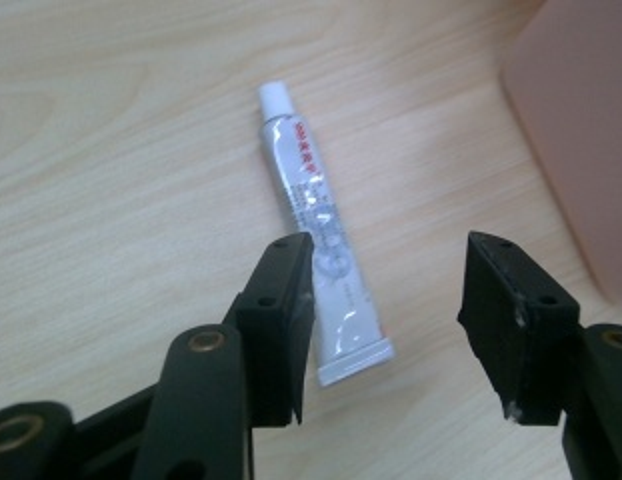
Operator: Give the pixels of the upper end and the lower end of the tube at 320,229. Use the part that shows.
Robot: 272,82 and 367,372
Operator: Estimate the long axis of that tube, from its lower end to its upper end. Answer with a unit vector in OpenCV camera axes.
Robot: [-0.31, -0.95, 0.04]
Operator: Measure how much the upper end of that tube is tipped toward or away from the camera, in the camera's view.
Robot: 4° away
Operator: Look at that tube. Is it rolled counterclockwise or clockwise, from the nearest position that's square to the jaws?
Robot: counterclockwise
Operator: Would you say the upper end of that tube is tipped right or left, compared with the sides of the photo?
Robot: left
